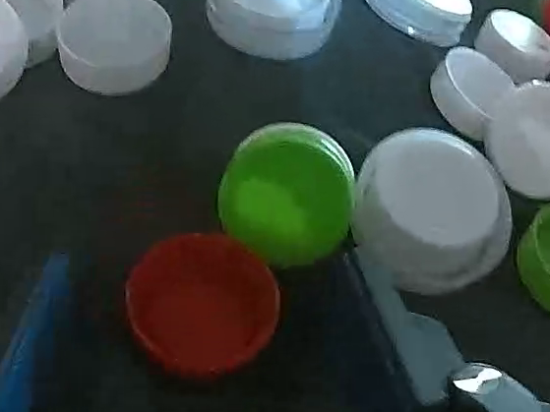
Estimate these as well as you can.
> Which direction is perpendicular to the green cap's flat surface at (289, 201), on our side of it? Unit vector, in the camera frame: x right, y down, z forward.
(0.08, 0.05, -1.00)
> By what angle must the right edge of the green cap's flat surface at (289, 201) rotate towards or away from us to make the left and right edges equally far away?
turn it 6° towards us
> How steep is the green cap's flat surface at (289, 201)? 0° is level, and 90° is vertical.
34°
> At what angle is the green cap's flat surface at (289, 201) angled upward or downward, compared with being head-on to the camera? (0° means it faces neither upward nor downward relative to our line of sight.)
3° downward
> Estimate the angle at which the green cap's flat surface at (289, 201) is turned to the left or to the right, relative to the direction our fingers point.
4° to the left
